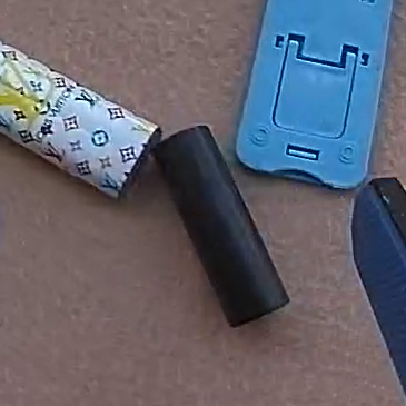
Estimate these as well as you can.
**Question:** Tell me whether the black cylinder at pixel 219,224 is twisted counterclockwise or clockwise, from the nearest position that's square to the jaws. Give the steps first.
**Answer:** Ends: upper 176,132; lower 262,316
Axis, lower to upper (right, down, forward): [-0.41, -0.90, 0.15]
Fingers: [-0.05, -0.51, 0.86]
Result: Counterclockwise

